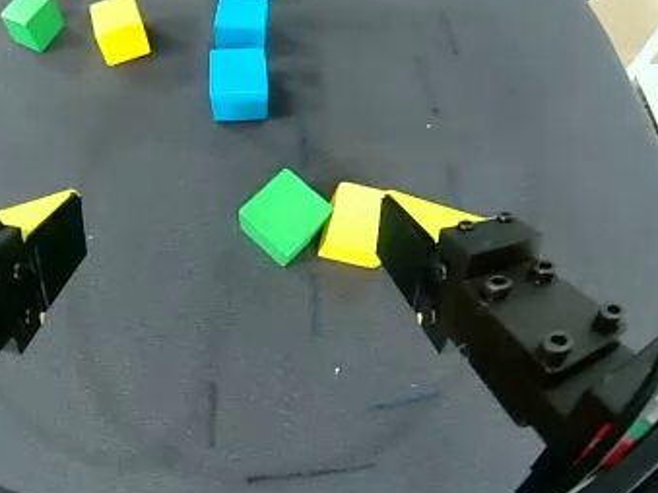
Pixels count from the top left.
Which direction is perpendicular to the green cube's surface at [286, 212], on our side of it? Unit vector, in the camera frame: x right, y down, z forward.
(0.15, -0.20, -0.97)
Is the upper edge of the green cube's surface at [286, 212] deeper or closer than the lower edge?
Deeper
